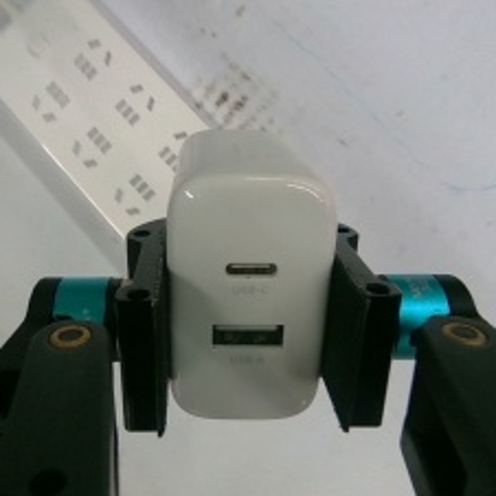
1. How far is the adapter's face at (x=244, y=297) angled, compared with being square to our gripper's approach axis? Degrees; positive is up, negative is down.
0
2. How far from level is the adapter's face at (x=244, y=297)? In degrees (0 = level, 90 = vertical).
22°
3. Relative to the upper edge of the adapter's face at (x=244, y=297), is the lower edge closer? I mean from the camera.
no
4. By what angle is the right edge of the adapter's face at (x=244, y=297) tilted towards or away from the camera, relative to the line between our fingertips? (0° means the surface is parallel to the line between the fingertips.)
towards by 1°
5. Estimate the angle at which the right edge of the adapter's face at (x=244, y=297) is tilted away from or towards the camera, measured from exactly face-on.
away by 6°
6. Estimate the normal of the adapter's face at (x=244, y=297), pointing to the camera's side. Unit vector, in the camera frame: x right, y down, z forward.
(0.10, 0.35, -0.93)
